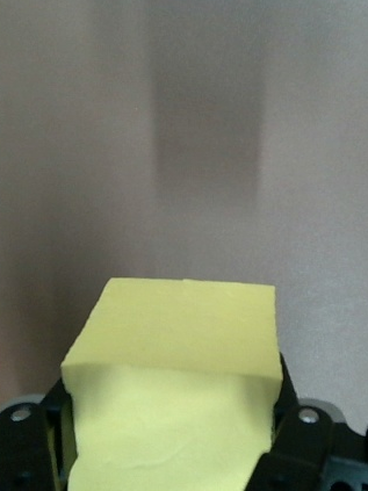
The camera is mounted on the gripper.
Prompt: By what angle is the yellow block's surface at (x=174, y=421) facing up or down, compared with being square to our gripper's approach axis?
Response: Down by 8 degrees

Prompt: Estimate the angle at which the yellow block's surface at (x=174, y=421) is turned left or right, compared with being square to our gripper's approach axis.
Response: Left by 5 degrees

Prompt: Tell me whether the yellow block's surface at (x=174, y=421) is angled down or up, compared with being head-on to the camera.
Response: Down

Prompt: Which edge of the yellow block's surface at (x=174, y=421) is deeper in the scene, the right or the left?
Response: The left edge

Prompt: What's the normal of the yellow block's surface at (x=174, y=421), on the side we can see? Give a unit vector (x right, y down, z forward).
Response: [-0.14, 0.28, -0.95]

